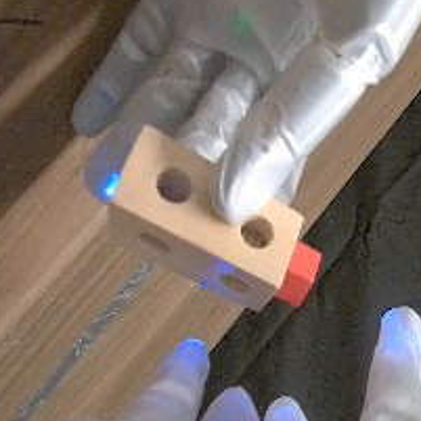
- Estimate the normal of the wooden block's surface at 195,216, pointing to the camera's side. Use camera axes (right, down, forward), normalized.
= x=0.11, y=-0.38, z=-0.92
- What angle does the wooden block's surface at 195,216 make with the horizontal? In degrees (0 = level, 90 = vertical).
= 74°
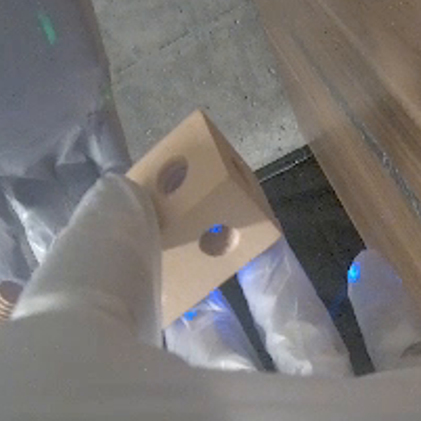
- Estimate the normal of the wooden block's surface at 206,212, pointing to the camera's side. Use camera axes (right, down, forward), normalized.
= x=0.11, y=0.44, z=-0.89
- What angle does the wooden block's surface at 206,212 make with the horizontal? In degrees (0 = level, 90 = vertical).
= 90°
